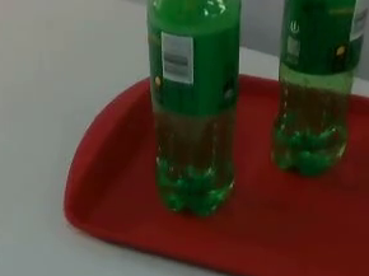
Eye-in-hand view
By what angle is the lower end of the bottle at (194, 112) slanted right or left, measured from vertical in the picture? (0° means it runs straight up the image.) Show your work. Ends: lower (193, 215); upper (194, 0)
Result: 0 degrees
